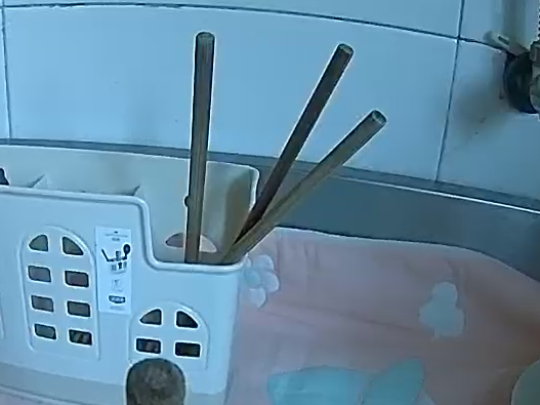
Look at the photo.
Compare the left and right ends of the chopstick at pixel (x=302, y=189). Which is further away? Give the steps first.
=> Ends: right (x=382, y=115); left (x=221, y=265)
Axis, left to right (right, down, forward): [0.56, -0.54, -0.63]
Result: The left end.
